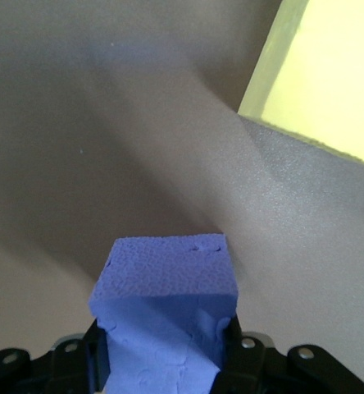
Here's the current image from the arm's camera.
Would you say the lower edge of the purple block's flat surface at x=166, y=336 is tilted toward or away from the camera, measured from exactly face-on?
Away.
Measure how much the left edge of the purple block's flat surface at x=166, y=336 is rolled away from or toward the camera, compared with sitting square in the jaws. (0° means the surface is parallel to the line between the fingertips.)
1 degree away.
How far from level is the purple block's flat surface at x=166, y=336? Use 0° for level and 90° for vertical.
1 degree.
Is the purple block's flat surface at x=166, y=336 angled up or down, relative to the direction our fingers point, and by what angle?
7 degrees down.
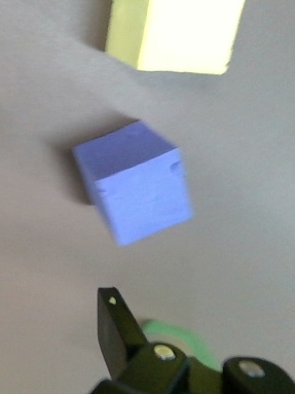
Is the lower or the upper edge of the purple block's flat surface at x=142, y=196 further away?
Lower.
